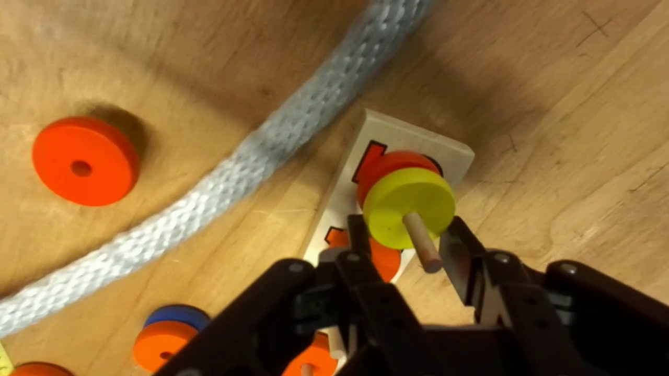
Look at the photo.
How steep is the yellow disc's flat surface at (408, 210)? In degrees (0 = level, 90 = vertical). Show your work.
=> Normal (right, down, forward): (0.08, 0.49, -0.87)
Up: (0.08, 0.52, -0.85)
Result: 2 deg.
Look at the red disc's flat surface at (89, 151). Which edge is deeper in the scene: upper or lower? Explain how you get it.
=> Normal (right, down, forward): (0.09, 0.48, -0.87)
Result: Lower.
